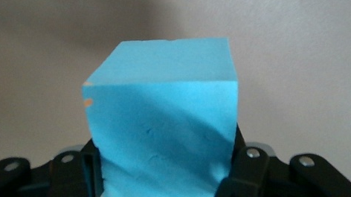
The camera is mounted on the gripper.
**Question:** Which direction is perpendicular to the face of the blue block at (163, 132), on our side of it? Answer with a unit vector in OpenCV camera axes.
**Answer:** (-0.07, 0.51, -0.86)

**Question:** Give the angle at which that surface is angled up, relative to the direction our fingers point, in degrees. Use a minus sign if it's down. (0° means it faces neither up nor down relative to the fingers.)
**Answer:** -9

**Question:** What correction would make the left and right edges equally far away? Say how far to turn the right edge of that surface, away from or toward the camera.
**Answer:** Turn it away from the camera by 7°

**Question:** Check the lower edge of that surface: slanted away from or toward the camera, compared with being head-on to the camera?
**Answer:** Away

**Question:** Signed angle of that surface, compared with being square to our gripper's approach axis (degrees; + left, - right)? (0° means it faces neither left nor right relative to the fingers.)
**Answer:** 2

